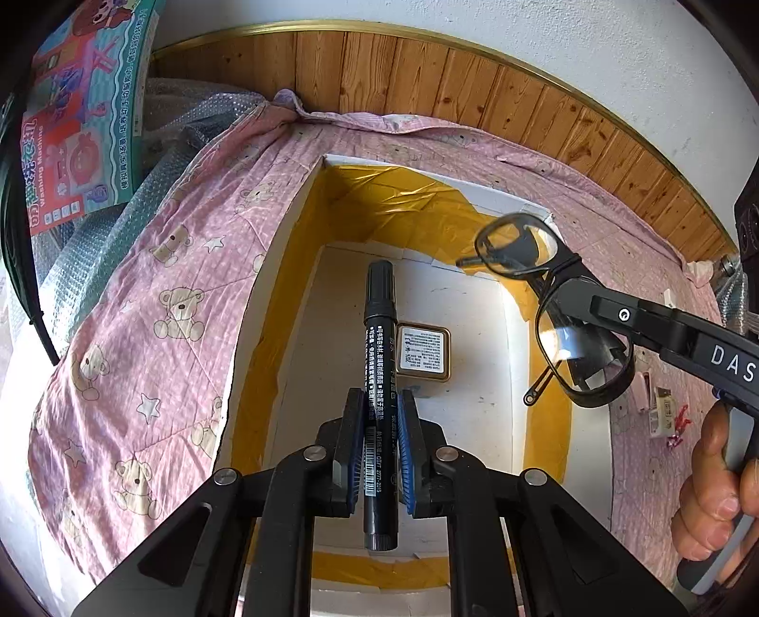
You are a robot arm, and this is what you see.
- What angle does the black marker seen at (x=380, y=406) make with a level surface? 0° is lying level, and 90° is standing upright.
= 0°
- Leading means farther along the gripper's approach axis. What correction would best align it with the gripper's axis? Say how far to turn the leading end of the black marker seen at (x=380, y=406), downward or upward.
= turn it 48° downward
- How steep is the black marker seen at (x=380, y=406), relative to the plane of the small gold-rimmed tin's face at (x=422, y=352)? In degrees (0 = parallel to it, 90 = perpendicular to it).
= 1°
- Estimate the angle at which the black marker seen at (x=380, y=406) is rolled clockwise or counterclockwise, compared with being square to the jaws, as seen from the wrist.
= 0°
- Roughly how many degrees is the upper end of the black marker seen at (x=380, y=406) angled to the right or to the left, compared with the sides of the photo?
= 0°
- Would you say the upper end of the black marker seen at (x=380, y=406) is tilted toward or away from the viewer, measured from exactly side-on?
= away from the viewer
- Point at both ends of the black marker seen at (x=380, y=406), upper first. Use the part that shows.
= (x=380, y=259) and (x=380, y=551)
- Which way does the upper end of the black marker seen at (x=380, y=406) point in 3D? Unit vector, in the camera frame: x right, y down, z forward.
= [0.00, -0.87, 0.49]
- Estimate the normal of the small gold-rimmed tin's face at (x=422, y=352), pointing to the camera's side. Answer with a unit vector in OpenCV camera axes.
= [0.13, -0.50, -0.86]
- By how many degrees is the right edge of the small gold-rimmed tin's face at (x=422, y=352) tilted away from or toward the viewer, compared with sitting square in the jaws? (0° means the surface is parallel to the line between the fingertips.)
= 7° away from the viewer
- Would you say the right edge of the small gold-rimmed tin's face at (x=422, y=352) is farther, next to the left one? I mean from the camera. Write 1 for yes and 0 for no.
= 1
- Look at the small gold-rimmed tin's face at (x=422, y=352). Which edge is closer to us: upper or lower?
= the lower edge
